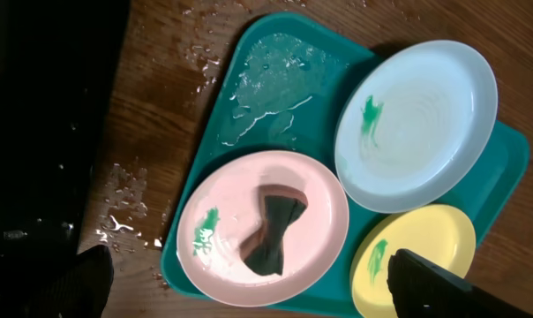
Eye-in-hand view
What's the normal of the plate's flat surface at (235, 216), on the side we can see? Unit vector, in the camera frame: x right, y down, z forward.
[0.27, 0.30, -0.91]

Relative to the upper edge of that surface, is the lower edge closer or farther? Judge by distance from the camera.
farther

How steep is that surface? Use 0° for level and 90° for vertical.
1 degree

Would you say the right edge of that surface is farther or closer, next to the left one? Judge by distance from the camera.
farther

